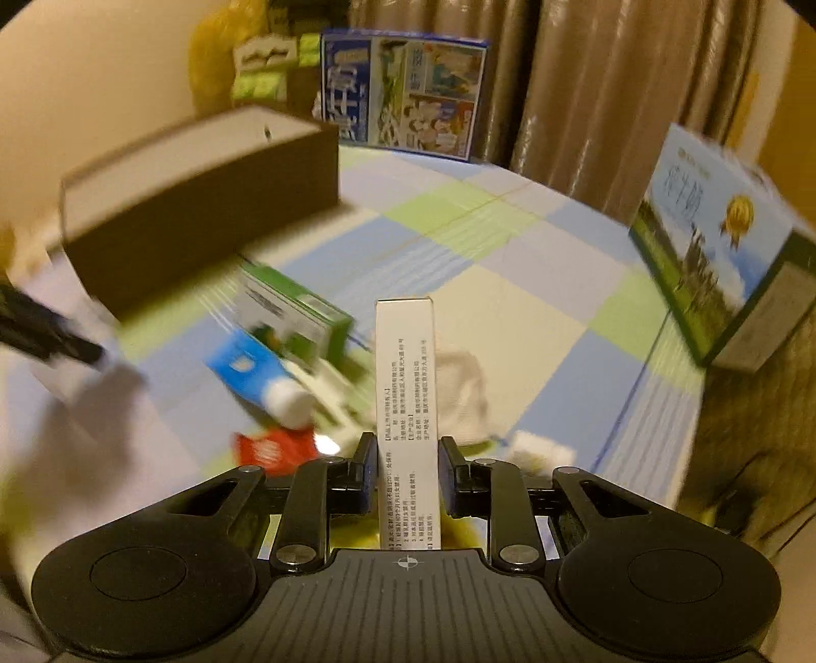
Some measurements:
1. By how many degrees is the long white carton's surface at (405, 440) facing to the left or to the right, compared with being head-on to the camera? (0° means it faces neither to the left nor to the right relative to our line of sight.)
left by 3°
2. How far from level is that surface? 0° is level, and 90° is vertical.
27°
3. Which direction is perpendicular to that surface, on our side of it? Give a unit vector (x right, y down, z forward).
(-0.05, -0.30, -0.95)
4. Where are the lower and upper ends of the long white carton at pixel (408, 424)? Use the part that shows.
(412, 550) and (404, 298)
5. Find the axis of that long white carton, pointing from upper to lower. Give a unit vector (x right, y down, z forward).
(0.03, 0.95, -0.30)
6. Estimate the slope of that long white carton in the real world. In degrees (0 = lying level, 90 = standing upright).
25°
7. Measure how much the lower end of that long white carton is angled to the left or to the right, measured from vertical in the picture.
right by 2°
